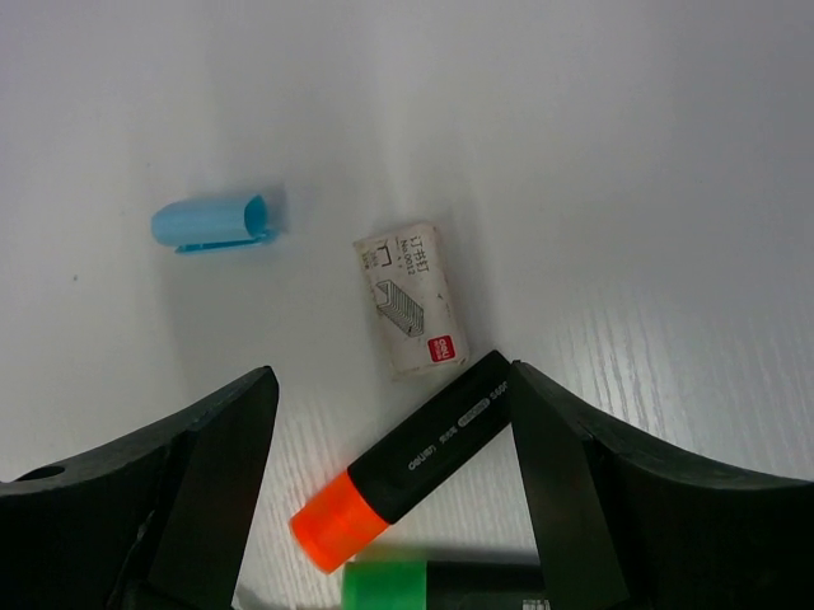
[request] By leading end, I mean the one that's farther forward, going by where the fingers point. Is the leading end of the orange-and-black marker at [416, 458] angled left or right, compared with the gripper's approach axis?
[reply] Right.
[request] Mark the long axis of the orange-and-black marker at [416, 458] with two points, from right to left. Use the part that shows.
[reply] [514, 369] and [308, 554]
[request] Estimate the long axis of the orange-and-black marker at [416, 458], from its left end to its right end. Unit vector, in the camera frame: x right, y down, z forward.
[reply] x=0.73, y=-0.68, z=-0.04
